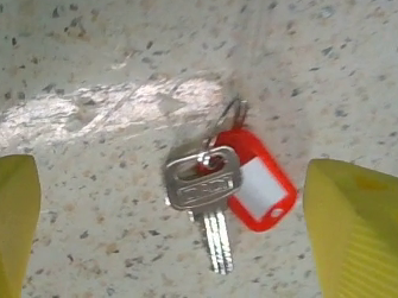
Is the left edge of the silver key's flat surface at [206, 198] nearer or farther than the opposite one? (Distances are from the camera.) nearer
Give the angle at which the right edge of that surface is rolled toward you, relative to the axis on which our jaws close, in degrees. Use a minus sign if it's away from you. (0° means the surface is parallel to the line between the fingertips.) -18
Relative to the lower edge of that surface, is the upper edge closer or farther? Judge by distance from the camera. closer
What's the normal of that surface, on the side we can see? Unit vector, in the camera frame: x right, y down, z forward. (0.34, 0.56, -0.75)
